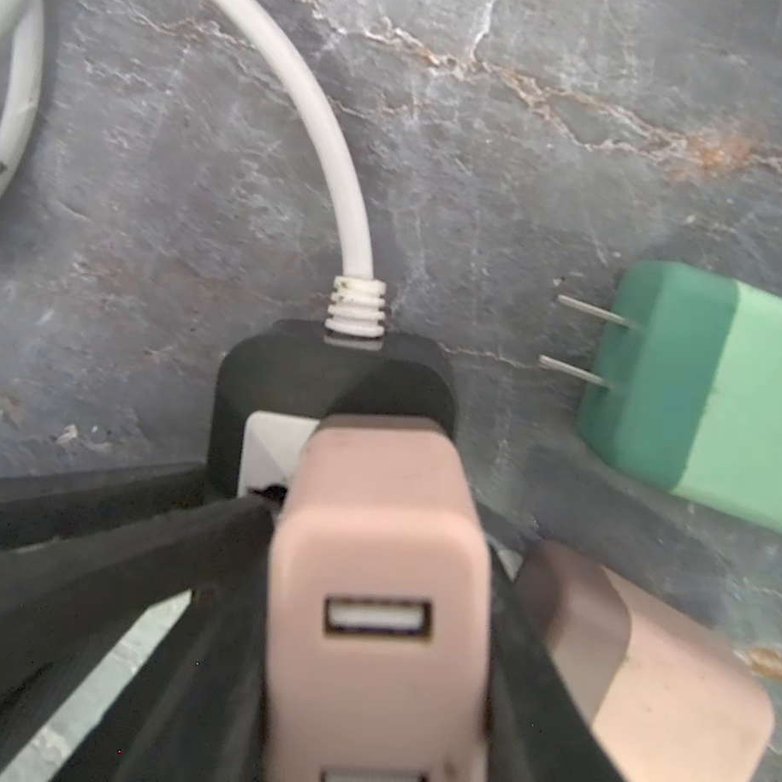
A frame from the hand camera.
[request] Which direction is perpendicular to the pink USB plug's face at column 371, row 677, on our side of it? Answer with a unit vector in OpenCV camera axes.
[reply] x=0.02, y=0.18, z=-0.98
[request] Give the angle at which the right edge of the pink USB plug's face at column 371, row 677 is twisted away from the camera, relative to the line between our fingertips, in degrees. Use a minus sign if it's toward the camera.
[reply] -2
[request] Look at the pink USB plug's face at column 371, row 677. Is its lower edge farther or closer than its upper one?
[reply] farther
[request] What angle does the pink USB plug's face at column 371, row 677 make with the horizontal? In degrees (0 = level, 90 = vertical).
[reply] 4 degrees
